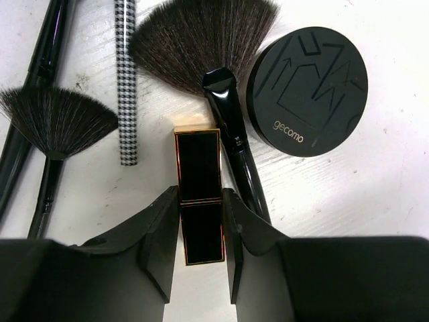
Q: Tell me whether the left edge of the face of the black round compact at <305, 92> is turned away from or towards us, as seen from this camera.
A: towards
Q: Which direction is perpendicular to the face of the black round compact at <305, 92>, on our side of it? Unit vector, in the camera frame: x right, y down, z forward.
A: (0.17, 0.22, -0.96)
